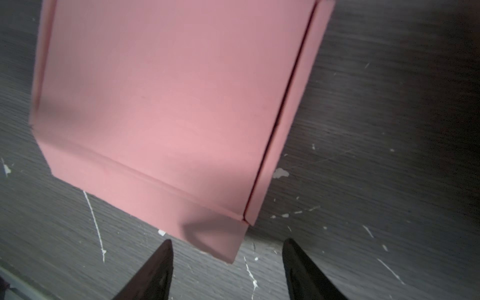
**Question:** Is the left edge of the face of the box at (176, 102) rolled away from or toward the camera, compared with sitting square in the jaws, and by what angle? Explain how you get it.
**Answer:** Normal (right, down, forward): (-0.14, 0.08, -0.99)
Line between the fingertips: (1.00, 0.00, 0.07)
Result: 12° away from the camera

